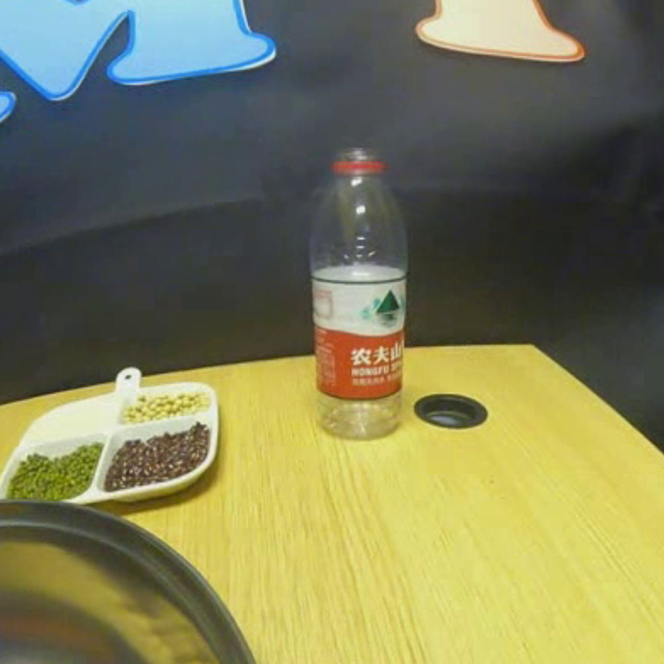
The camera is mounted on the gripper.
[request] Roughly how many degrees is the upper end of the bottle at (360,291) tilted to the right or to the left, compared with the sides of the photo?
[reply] left by 1 degree
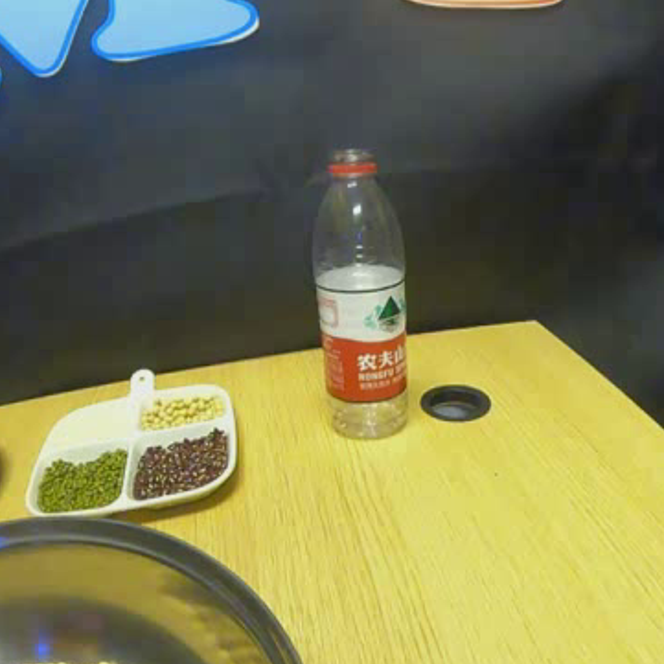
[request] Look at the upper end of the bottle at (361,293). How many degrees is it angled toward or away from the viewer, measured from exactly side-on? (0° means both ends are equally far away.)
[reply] toward by 7 degrees
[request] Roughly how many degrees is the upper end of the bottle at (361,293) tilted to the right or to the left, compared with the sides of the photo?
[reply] left by 5 degrees
